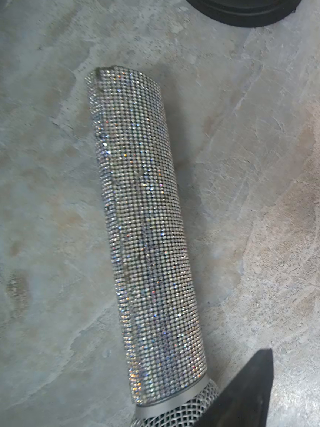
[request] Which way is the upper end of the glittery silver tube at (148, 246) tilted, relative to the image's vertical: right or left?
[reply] Left
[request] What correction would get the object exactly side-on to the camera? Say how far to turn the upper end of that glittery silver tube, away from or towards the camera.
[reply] Turn it 8 degrees towards the camera
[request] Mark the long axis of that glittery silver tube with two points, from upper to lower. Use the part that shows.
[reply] (121, 67) and (176, 423)
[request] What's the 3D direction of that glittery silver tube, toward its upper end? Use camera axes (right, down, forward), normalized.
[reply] (-0.13, -0.97, 0.20)
